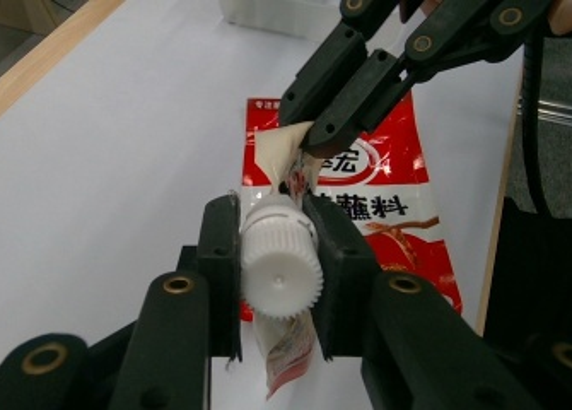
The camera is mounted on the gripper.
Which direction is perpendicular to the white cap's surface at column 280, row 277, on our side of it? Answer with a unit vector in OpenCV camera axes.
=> x=0.06, y=0.25, z=-0.97
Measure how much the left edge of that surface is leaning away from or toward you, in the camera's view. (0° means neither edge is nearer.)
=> 3 degrees toward me.
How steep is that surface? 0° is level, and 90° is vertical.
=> 47 degrees.
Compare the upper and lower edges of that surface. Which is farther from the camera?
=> The lower edge.
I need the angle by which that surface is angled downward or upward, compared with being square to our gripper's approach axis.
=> 3 degrees upward.
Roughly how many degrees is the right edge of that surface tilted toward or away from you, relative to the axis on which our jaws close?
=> 4 degrees toward me.
